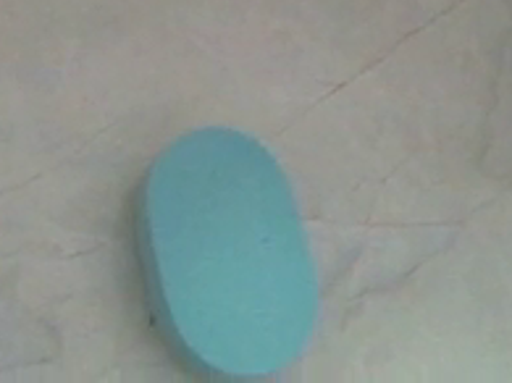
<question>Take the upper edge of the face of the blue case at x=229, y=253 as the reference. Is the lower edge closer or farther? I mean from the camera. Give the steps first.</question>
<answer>Normal (right, down, forward): (0.30, -0.23, -0.93)
Result: closer</answer>
